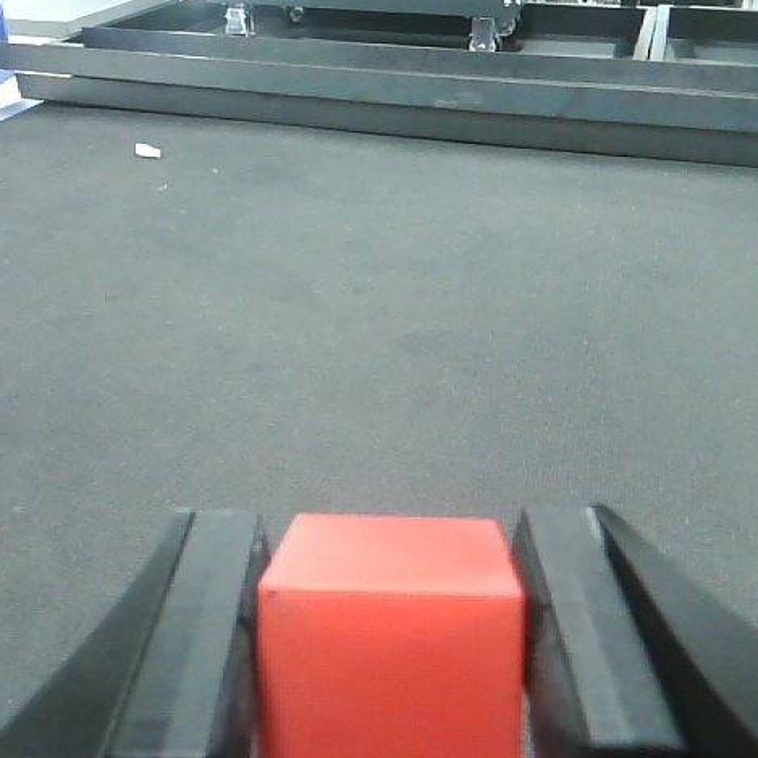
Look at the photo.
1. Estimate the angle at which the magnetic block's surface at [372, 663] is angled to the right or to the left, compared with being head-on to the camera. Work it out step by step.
Normal (right, down, forward): [-0.05, 0.15, -0.99]
Result: Left by 4°.
